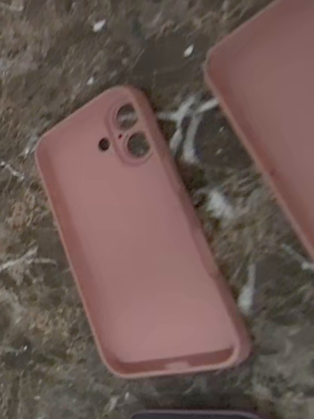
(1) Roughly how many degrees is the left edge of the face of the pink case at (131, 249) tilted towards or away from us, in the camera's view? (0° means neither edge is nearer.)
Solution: 37 degrees away
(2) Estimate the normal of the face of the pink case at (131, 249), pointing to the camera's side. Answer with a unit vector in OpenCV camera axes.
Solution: x=-0.58, y=0.03, z=-0.81
